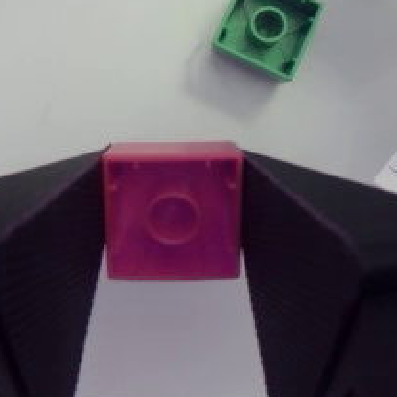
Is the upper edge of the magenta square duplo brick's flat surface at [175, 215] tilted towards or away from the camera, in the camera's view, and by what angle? 20 degrees towards the camera.
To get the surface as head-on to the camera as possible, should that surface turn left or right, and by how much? 0 degrees.
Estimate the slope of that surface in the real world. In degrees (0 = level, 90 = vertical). 8 degrees.
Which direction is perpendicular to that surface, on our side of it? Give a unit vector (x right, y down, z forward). [0.05, 0.31, -0.95]
